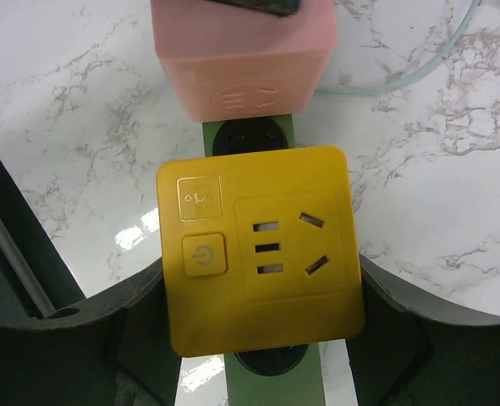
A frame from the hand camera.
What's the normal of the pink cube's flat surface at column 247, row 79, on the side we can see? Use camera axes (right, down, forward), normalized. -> (0.09, 0.98, -0.20)
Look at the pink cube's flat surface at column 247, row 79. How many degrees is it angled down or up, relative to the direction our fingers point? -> down by 29°
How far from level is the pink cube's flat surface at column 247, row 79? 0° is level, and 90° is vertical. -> 80°
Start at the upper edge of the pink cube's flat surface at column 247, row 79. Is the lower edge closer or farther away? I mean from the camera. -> farther away
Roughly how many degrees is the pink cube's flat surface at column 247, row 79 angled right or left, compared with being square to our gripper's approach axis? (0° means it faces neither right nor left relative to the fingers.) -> right by 6°
